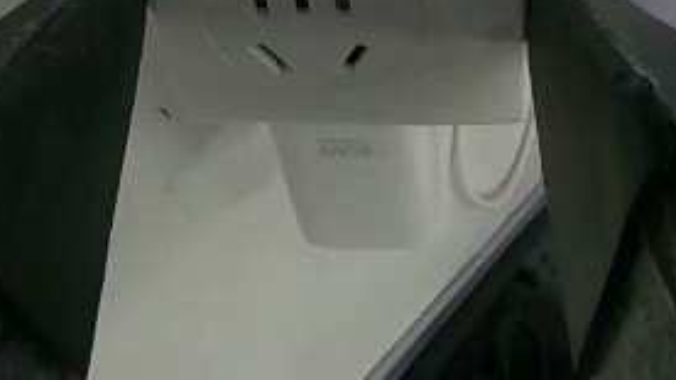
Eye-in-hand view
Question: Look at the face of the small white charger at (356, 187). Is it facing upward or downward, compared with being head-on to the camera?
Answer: Down.

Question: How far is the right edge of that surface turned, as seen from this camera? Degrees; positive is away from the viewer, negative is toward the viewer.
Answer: -5

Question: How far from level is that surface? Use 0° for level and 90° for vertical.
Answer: 66°.

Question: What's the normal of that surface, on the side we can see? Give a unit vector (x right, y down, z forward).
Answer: x=-0.05, y=0.87, z=-0.50

